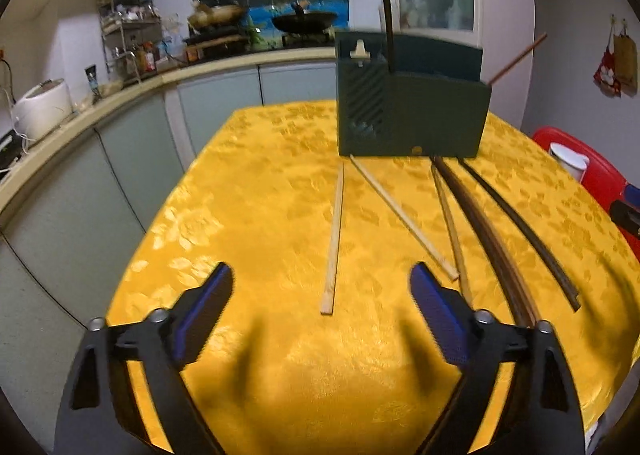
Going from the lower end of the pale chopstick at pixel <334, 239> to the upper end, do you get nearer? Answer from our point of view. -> No.
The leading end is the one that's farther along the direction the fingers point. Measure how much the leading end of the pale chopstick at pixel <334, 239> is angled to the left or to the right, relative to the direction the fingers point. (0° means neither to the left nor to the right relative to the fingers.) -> 8 deg to the right.
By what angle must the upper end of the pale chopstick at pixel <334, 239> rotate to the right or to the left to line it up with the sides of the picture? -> Turn it 6 deg to the left.
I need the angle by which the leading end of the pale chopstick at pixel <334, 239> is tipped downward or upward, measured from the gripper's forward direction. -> 23 deg upward.
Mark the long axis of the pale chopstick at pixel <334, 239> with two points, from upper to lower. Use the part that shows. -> <341, 163> and <326, 315>
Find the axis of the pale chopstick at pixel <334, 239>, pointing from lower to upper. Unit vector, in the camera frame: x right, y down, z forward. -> [0.12, -0.69, 0.71]
